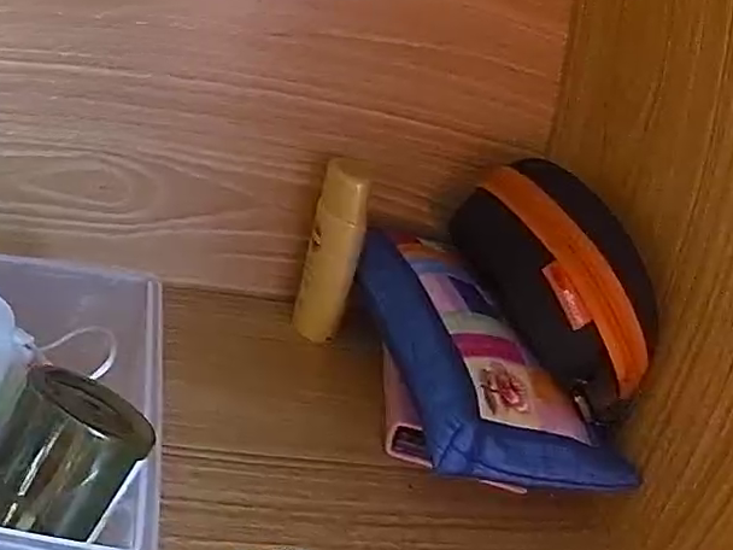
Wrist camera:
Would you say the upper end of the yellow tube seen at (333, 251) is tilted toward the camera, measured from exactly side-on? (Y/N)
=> Y
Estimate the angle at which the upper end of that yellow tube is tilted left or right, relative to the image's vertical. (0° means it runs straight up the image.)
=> right by 13°
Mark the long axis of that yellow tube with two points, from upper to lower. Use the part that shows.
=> (352, 160) and (311, 342)
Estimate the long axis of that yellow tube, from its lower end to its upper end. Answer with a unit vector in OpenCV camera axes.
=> x=0.25, y=-0.90, z=-0.37
